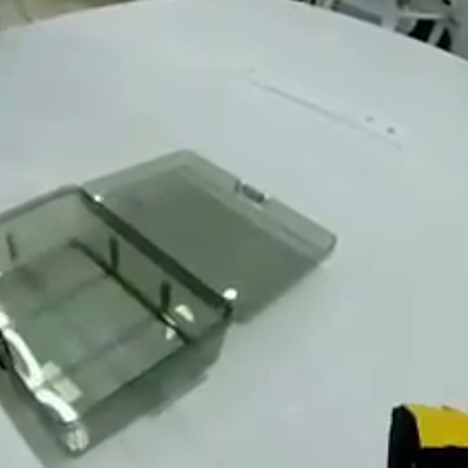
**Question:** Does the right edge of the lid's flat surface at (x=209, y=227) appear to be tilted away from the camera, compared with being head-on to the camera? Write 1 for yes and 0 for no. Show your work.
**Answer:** Normal (right, down, forward): [0.20, -0.78, -0.59]
Result: 1

